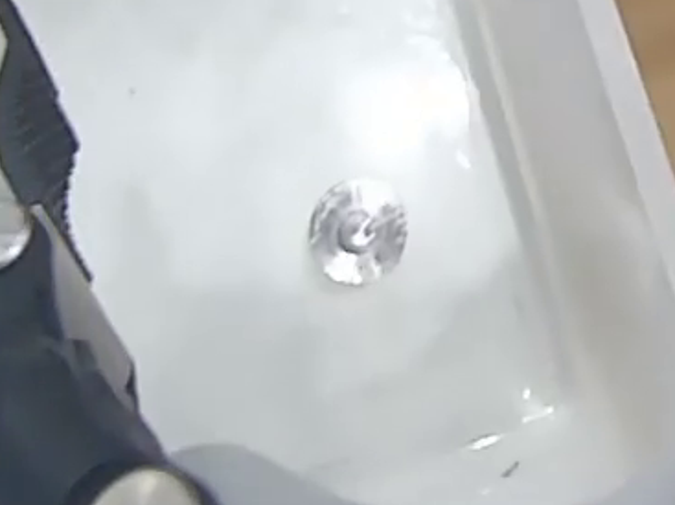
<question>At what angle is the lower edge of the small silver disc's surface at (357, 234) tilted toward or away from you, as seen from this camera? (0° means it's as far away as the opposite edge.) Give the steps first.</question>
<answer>Normal (right, down, forward): [-0.02, 0.04, -1.00]
Result: away from me by 1°</answer>
